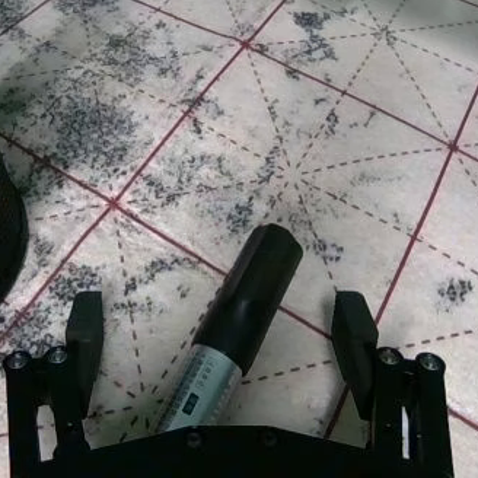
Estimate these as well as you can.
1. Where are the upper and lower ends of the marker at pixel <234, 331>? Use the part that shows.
<285, 229> and <177, 444>
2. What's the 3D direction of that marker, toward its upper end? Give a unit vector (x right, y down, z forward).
(0.44, -0.80, 0.41)
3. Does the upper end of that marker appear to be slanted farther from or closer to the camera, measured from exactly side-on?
Farther.
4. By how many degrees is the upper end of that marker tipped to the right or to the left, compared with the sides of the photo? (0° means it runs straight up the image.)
Right by 27 deg.
